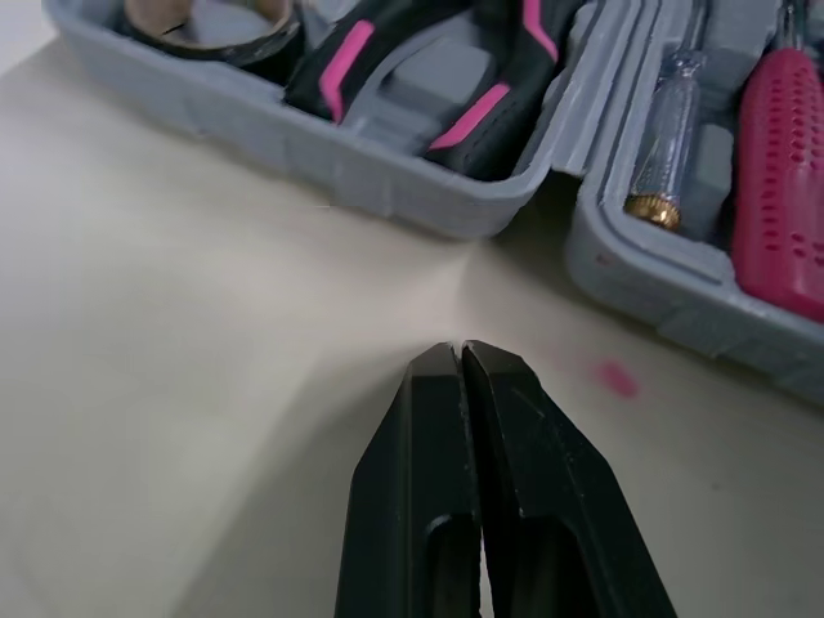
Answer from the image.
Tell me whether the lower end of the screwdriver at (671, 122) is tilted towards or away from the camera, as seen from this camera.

Towards.

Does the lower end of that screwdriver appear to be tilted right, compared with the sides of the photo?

No.

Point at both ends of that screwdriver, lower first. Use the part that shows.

(647, 227) and (698, 0)

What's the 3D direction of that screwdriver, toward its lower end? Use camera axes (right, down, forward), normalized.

(-0.39, 0.78, -0.49)

